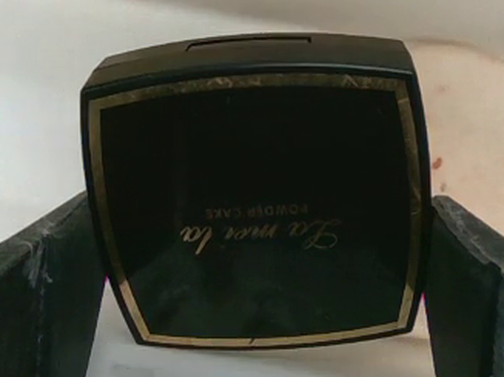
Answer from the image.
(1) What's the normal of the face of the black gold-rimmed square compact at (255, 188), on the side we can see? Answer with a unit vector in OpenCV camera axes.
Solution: (-0.06, 0.38, -0.92)
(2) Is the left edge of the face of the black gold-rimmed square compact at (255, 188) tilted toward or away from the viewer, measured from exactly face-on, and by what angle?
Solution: 3 degrees away from the viewer.
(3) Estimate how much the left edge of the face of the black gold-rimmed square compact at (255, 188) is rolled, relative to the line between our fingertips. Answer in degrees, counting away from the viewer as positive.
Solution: 0
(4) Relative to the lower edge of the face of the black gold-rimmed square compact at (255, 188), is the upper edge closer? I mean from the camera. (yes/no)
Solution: Yes.
